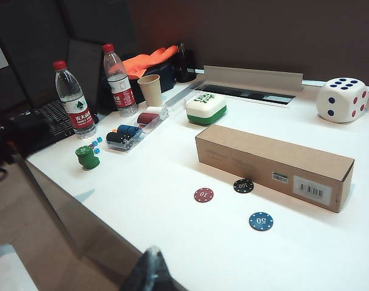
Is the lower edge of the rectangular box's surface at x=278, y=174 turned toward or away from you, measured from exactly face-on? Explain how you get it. Normal (right, down, forward): x=-0.66, y=0.47, z=-0.58
Result: away from me
